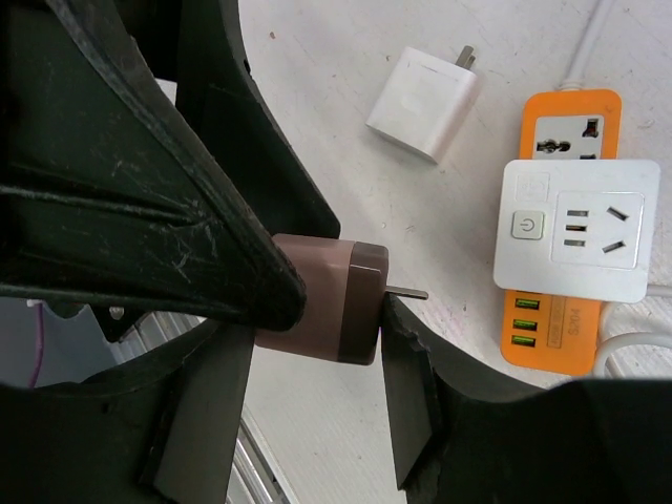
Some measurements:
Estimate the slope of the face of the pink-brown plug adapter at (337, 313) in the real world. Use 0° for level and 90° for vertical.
23°
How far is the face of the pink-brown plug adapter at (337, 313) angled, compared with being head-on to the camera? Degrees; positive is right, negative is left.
-6
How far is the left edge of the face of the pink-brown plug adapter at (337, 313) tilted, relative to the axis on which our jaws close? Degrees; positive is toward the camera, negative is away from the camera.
-5
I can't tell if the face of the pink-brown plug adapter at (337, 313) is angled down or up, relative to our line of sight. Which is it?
down
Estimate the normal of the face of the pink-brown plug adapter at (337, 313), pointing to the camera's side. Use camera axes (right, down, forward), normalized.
(-0.10, 0.23, -0.97)
